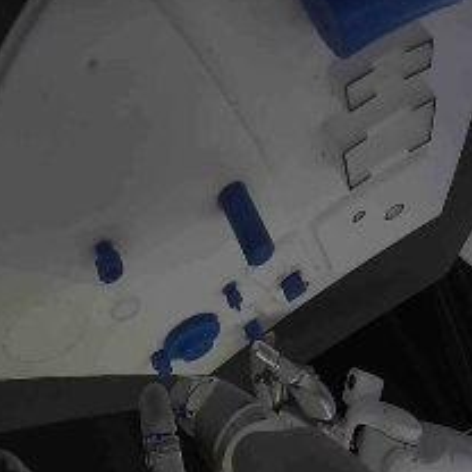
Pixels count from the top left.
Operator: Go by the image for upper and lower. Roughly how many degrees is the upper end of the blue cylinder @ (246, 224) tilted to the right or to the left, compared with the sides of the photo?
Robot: left by 26 deg
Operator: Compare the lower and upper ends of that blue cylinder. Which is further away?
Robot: upper
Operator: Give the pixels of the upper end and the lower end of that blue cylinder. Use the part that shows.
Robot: (228, 186) and (264, 262)
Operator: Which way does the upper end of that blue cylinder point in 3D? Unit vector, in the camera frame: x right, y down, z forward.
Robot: x=-0.44, y=-0.76, z=0.47
